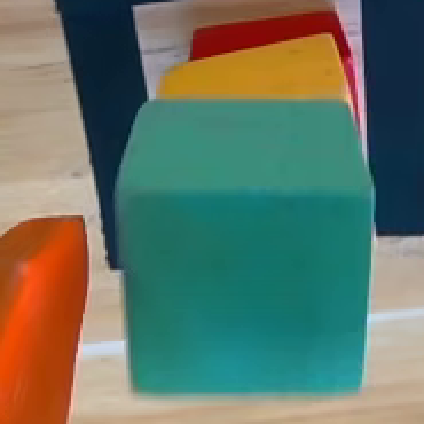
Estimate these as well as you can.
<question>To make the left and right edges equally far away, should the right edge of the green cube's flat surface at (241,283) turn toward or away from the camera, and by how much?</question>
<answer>turn it 1 degree away from the camera</answer>
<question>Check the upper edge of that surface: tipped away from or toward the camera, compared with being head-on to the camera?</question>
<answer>toward the camera</answer>
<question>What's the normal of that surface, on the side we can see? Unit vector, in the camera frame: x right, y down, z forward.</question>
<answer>(-0.04, 0.42, -0.91)</answer>
